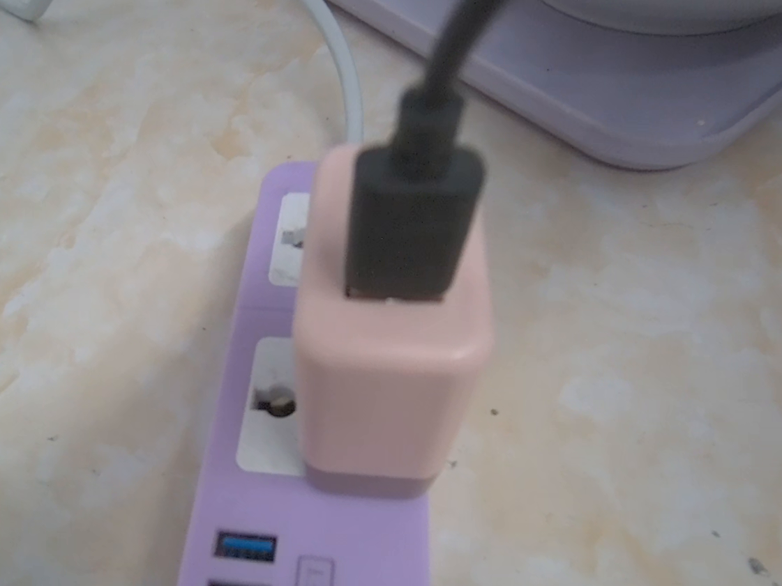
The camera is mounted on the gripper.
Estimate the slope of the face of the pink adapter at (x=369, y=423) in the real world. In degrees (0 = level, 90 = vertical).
78 deg.
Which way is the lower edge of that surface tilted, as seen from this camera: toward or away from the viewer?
Away from the viewer.
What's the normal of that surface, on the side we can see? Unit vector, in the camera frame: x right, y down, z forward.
[0.02, 0.61, -0.79]
